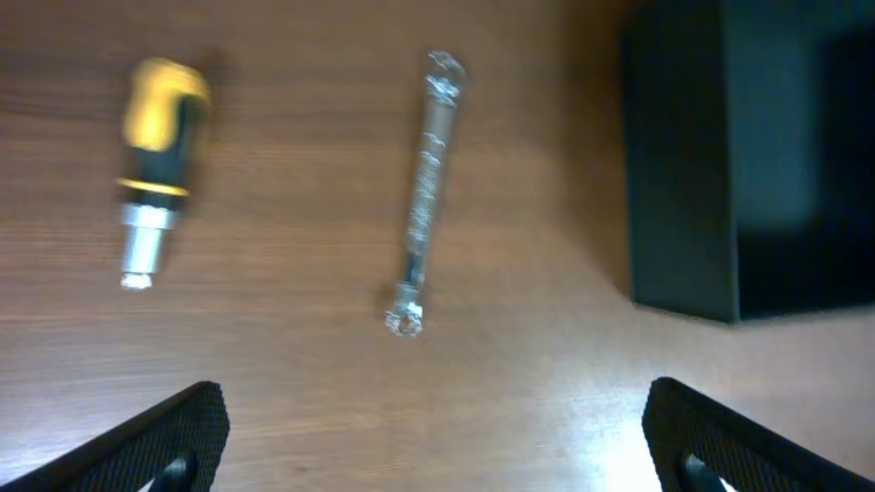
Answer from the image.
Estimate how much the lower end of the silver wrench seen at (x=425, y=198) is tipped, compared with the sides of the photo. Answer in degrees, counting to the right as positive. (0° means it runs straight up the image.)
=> -9
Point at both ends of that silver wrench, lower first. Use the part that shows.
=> (x=403, y=336) and (x=448, y=52)
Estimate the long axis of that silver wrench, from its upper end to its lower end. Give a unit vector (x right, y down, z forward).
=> x=-0.15, y=0.99, z=-0.01
